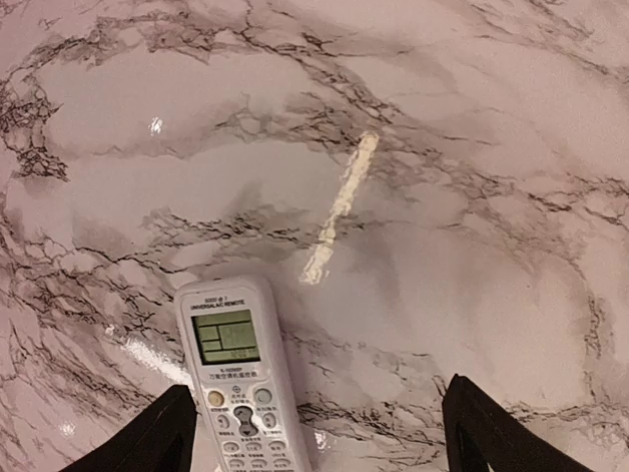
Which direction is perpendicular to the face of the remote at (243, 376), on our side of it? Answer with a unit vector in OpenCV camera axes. x=-0.09, y=0.00, z=-1.00
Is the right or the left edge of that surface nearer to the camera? right
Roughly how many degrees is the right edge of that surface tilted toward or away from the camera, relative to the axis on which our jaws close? 5 degrees toward
